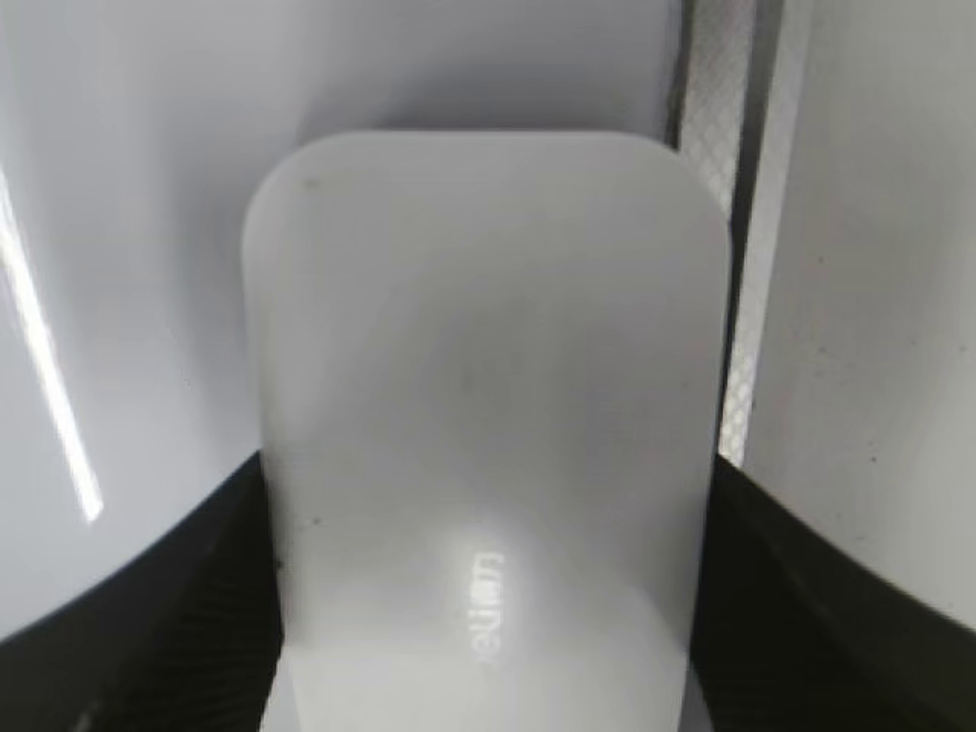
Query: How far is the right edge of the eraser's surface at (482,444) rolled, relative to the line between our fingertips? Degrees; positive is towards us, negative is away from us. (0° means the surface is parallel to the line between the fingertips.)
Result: 1
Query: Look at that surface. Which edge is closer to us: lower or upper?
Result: The upper edge
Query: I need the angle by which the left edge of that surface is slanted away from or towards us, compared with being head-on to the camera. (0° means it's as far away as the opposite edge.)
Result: 0 degrees
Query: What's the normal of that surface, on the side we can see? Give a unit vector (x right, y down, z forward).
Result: (0.00, 0.27, -0.96)
